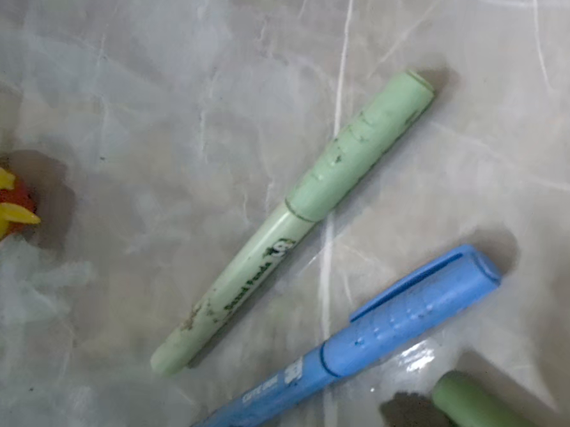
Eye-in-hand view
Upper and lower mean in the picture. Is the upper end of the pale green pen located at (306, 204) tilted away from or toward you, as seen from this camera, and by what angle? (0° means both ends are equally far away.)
34° toward.
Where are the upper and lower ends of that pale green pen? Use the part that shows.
(421, 77) and (156, 371)
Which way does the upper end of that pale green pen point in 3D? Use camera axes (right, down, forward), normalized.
(0.53, -0.66, -0.53)
